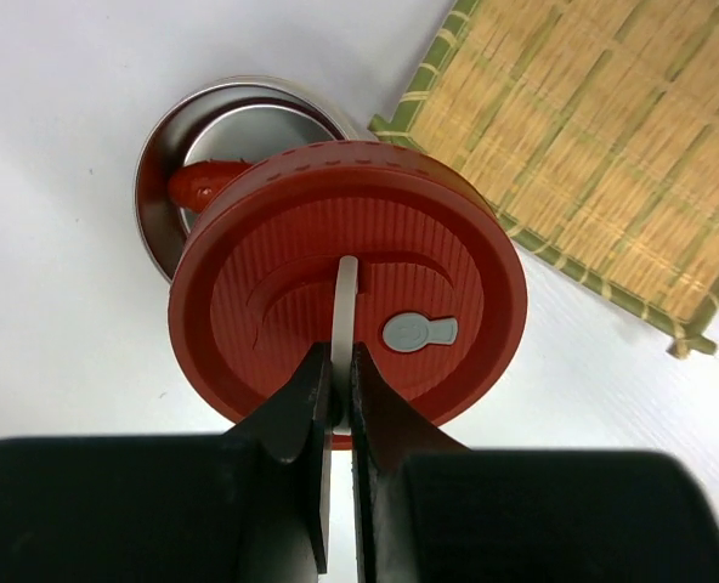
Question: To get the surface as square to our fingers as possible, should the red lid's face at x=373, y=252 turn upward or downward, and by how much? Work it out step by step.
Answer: Normal (right, down, forward): [0.04, 0.51, -0.86]
Fingers: [-0.02, -0.76, 0.65]
Result: turn it down by 19 degrees

